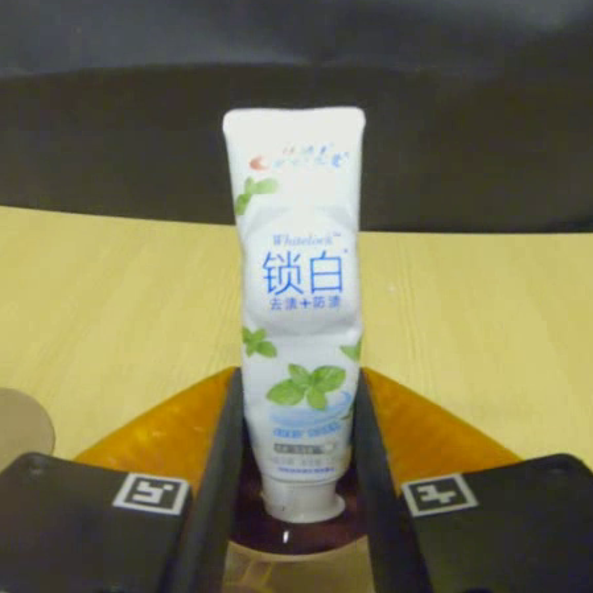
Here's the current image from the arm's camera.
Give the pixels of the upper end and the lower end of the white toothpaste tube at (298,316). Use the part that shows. (299,107) and (297,522)
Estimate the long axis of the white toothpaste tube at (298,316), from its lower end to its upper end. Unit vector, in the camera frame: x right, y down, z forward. [0.00, -0.99, -0.14]
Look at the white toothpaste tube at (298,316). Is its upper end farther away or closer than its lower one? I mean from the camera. Closer
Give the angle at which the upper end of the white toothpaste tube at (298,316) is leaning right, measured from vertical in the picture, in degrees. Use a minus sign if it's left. 0
